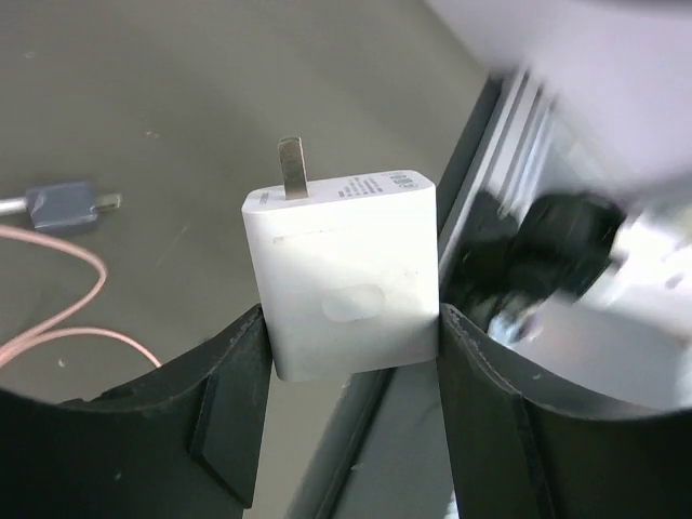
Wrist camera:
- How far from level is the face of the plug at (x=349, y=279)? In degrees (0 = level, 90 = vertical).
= 40 degrees
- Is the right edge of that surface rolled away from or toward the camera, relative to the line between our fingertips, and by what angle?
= 6 degrees away
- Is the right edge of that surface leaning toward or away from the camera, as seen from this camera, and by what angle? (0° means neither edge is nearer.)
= 6 degrees away
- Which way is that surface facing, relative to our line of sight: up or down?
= Down
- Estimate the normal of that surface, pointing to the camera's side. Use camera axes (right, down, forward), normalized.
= [0.08, 0.39, -0.92]
